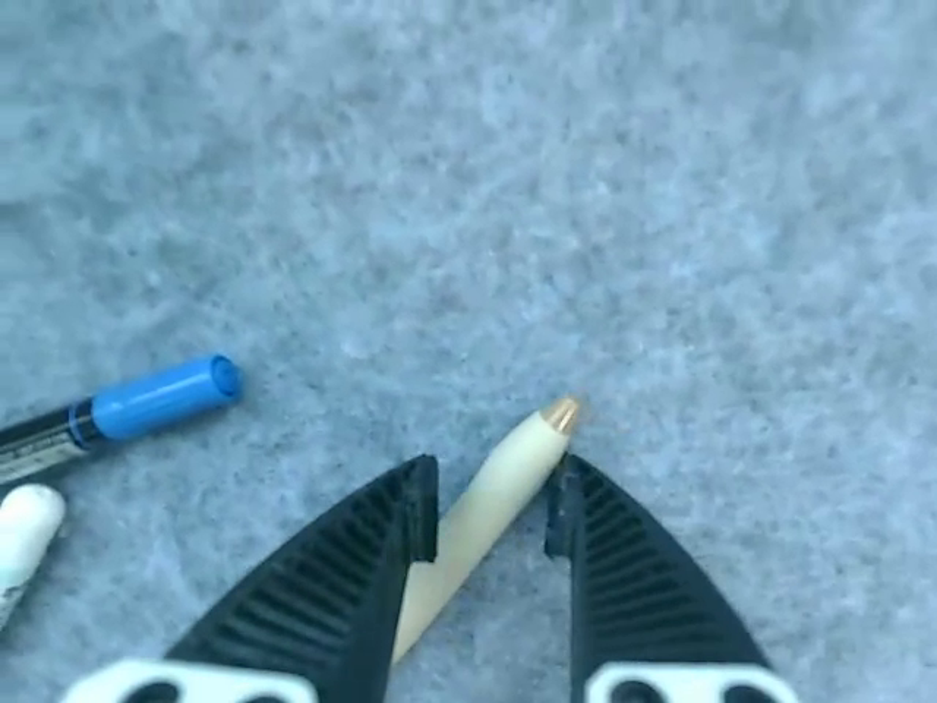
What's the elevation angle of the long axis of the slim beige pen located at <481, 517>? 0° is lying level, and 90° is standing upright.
11°
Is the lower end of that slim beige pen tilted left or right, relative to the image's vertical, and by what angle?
left by 36°
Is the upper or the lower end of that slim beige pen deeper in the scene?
the lower end
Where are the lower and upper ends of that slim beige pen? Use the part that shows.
<384, 653> and <568, 395>
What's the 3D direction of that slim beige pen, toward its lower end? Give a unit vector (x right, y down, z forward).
x=-0.57, y=0.82, z=0.11
